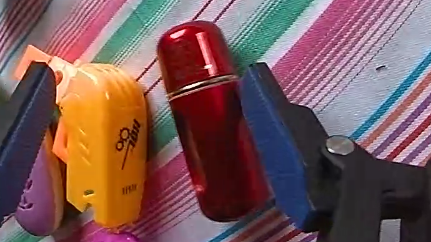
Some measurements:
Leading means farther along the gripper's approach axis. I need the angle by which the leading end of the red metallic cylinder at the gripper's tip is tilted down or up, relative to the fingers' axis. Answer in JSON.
{"direction": "up", "degrees": 49}
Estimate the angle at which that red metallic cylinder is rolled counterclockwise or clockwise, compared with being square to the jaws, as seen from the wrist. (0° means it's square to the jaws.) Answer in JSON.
{"direction": "counterclockwise", "degrees": 15}
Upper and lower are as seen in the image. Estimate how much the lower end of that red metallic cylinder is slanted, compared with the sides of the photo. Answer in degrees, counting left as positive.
-14
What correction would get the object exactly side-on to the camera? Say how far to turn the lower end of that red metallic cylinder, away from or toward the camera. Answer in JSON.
{"turn": "none", "degrees": 0}
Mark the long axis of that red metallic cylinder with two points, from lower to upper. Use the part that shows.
(234, 220) and (186, 22)
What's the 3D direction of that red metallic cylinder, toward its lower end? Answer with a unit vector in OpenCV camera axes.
[0.24, 0.97, 0.00]
